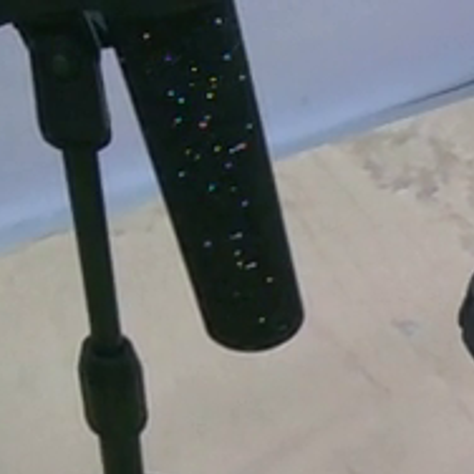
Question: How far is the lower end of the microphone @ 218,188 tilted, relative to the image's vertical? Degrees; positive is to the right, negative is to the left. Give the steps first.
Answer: Ends: lower 259,351; upper 172,6
Result: 14

